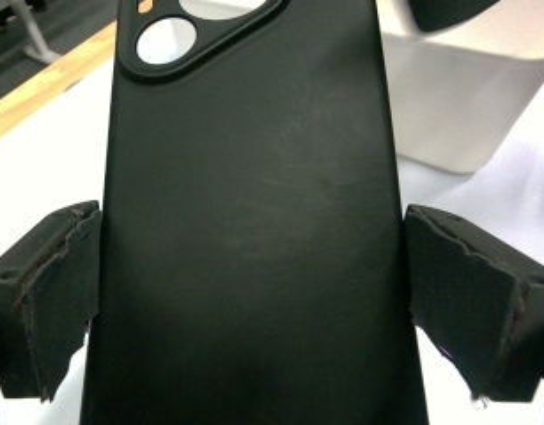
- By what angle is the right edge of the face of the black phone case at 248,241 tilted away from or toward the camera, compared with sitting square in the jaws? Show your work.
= Normal (right, down, forward): [0.12, -0.31, -0.94]
Line between the fingertips: [0.99, 0.00, 0.15]
Result: 1° toward
